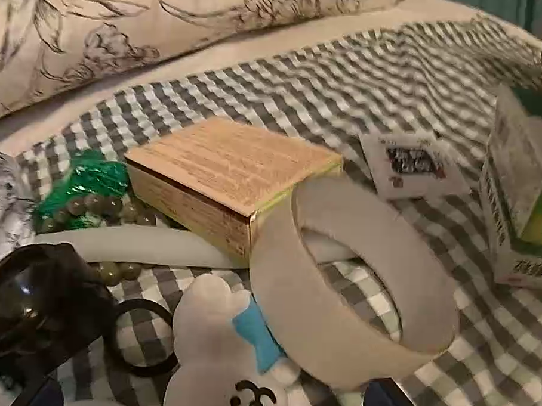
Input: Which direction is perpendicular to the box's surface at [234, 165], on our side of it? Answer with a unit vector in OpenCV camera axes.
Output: [-0.02, -0.83, -0.56]
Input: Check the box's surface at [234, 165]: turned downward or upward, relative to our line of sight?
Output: Upward
